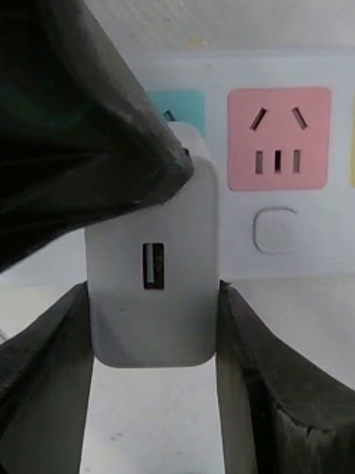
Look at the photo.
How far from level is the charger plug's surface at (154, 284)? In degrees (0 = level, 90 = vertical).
7°
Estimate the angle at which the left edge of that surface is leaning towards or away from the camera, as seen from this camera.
0°
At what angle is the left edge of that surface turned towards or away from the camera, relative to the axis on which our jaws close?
2° towards
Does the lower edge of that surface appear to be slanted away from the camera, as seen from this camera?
yes
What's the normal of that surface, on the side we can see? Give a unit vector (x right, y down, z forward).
[0.04, 0.20, -0.98]
